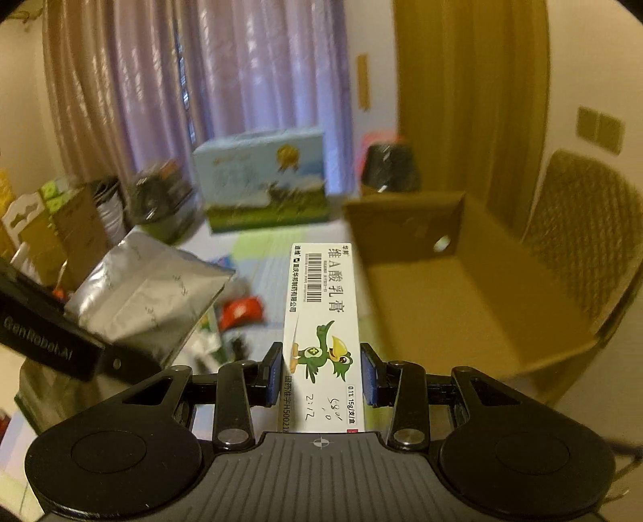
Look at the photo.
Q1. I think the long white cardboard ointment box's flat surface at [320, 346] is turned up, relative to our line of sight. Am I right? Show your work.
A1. Normal (right, down, forward): [-0.02, -0.69, -0.73]
Result: Yes

